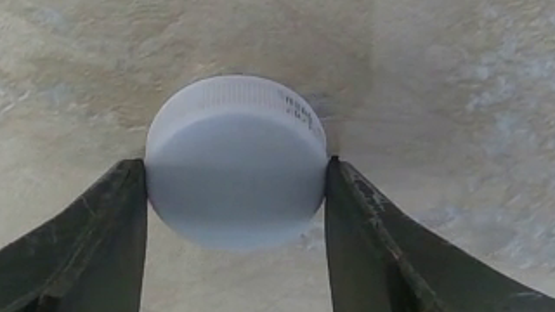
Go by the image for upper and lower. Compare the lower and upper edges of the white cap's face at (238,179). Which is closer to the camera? Upper
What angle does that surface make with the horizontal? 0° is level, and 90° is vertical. 7°
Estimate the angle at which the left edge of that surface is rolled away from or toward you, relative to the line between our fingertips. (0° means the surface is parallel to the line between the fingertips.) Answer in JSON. {"direction": "none", "degrees": 0}
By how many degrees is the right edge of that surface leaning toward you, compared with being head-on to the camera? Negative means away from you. 0
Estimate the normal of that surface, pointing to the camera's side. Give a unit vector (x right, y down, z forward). [0.05, 0.51, -0.86]
